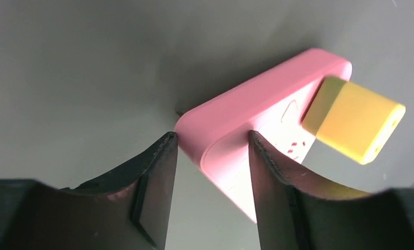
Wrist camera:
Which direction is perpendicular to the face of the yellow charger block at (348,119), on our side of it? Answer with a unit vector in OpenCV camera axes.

[-0.57, 0.00, -0.82]

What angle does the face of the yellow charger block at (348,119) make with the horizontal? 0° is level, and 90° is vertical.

66 degrees

